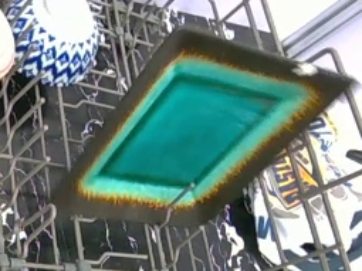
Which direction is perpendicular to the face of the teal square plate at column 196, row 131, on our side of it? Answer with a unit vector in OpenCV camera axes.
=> (0.27, 0.71, -0.65)
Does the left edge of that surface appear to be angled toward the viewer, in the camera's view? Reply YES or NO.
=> YES
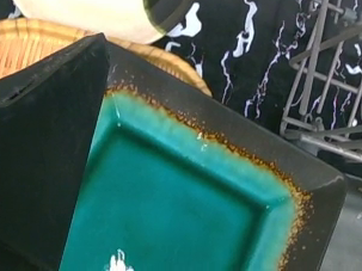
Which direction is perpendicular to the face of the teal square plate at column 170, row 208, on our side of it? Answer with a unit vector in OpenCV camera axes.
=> (0.07, -0.13, -0.99)
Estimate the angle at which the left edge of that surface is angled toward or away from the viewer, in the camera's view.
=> Toward the viewer by 3 degrees
